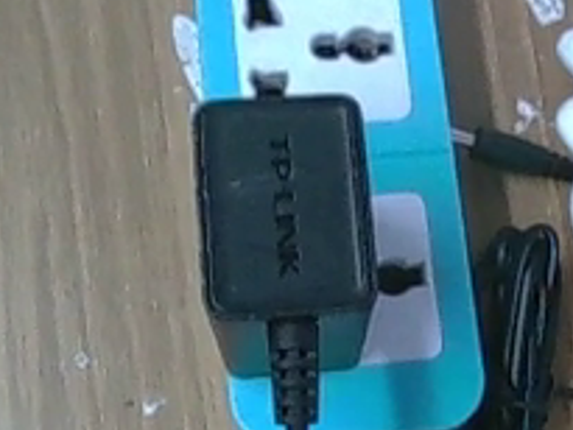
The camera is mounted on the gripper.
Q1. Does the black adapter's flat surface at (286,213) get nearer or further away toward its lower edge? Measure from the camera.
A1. nearer

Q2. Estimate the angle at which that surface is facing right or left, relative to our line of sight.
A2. 0°

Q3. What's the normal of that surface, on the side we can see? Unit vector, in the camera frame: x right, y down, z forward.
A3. [0.01, -0.31, -0.95]

